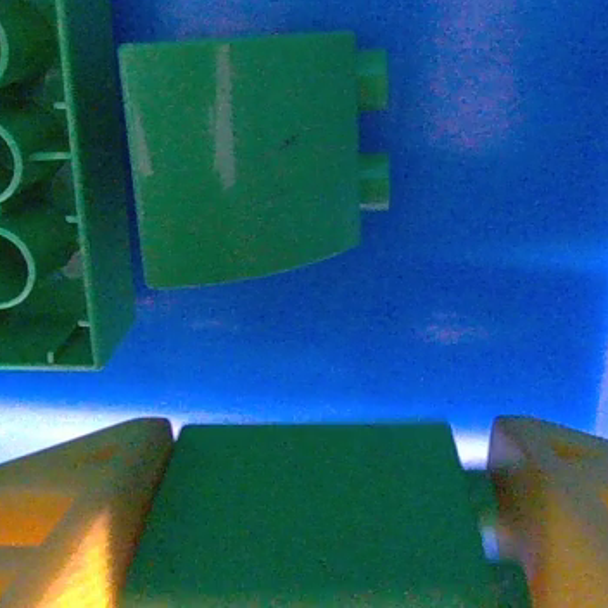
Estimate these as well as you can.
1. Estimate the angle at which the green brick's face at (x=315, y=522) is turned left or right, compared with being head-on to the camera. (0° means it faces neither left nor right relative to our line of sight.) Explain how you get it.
Normal (right, down, forward): x=-0.02, y=-0.84, z=-0.54
Result: left by 1°
